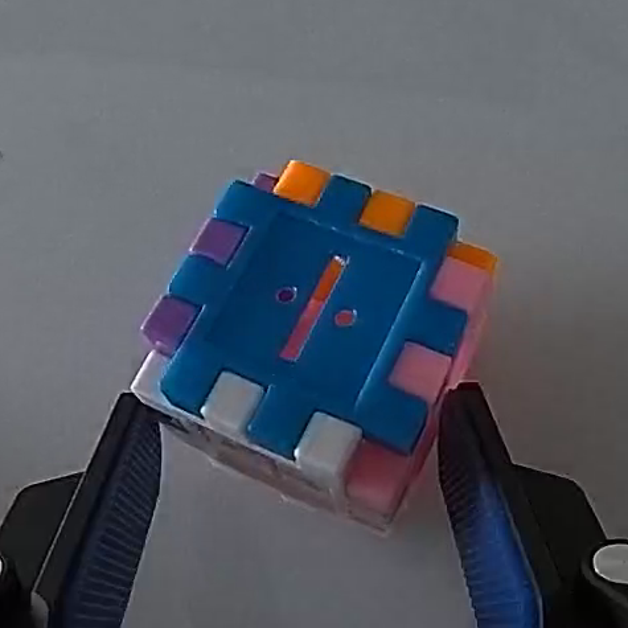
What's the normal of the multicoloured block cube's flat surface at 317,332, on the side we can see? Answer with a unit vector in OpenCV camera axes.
(-0.08, -0.36, -0.93)
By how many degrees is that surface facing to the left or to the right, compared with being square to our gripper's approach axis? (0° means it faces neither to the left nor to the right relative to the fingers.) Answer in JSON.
{"direction": "left", "degrees": 8}
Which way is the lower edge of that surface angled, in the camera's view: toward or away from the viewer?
toward
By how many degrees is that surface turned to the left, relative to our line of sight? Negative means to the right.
5
